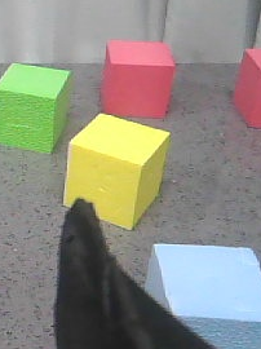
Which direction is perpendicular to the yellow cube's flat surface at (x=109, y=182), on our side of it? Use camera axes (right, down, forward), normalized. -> (-0.37, 0.48, -0.80)
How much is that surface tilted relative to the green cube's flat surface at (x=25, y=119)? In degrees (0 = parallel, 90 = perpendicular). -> 14°
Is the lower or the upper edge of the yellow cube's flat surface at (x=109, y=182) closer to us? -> The upper edge
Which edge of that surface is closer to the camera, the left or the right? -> The right edge
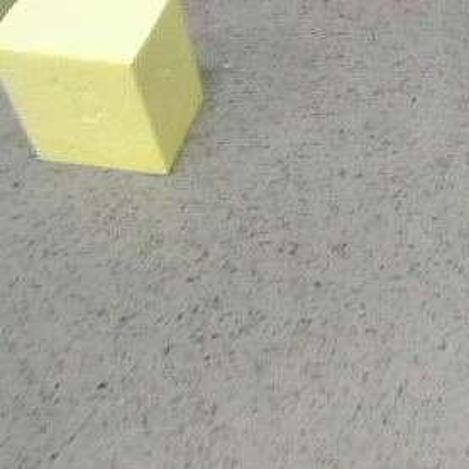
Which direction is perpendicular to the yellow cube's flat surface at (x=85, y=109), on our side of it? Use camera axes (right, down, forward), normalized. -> (-0.25, 0.73, -0.63)
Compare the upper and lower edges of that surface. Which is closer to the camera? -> The upper edge
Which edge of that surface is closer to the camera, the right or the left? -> The right edge
